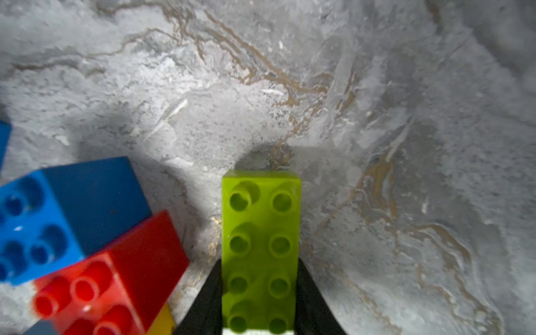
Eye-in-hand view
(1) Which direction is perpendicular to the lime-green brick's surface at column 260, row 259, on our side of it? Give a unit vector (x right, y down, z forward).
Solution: [0.02, 0.10, -0.99]
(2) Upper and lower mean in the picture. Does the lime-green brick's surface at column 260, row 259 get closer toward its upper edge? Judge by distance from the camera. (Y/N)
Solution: Y
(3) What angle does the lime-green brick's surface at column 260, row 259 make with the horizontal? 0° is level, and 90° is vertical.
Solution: 3 degrees
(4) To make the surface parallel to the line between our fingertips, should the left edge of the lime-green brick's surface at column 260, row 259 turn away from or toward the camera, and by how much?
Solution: Turn it 1 degree toward the camera
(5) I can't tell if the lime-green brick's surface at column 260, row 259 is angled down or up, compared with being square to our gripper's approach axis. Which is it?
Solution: Up
